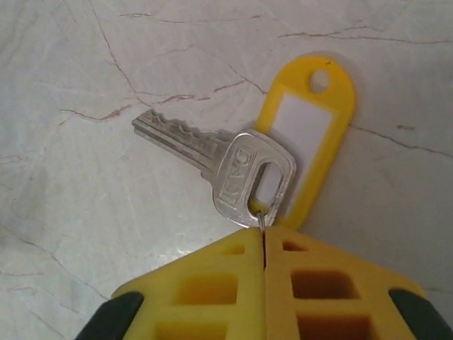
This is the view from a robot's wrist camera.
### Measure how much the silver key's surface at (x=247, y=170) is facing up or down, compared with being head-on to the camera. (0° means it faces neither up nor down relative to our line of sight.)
Down by 9°.

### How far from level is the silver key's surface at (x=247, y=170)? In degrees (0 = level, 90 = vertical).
5°.

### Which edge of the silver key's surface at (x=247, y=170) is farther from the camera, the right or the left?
The left edge.

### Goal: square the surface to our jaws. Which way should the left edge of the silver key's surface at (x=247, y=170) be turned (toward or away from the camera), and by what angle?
Turn it toward the camera by 25°.

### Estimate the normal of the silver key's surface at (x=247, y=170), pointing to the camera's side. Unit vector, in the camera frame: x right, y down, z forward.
x=-0.51, y=0.13, z=-0.85

